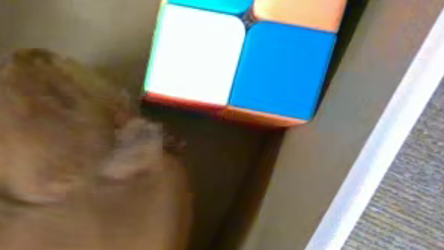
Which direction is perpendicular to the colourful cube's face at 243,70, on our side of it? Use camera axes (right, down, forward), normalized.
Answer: [0.19, -0.04, -0.98]
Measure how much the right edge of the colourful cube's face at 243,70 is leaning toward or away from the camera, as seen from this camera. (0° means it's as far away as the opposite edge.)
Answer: away by 13 deg
